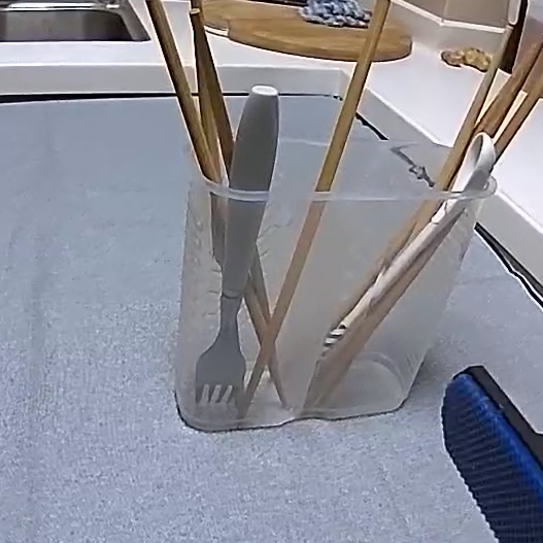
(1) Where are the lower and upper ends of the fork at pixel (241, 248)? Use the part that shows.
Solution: (215, 409) and (263, 87)
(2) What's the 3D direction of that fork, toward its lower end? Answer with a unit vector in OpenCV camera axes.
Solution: [-0.15, 0.78, 0.60]
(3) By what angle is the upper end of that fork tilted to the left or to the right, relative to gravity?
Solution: 0 degrees
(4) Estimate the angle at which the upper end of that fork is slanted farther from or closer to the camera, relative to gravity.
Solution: Closer to the camera by 3 degrees
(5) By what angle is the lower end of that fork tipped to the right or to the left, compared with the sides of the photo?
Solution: To the left by 9 degrees
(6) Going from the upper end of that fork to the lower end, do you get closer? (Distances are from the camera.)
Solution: Nope
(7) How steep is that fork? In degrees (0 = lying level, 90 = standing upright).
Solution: 87 degrees
